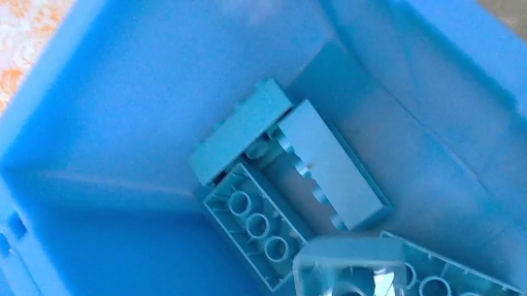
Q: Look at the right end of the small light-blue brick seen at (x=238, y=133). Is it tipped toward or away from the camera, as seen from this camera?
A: Toward the camera
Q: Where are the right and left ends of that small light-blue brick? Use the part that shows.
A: (x=282, y=89) and (x=194, y=176)
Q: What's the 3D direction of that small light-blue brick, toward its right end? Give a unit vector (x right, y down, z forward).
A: [0.71, -0.67, -0.23]
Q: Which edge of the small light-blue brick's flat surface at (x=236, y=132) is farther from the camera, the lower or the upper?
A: The upper edge
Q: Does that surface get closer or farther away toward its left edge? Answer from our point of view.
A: Farther away
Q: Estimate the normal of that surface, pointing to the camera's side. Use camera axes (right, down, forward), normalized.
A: [-0.46, -0.20, -0.86]
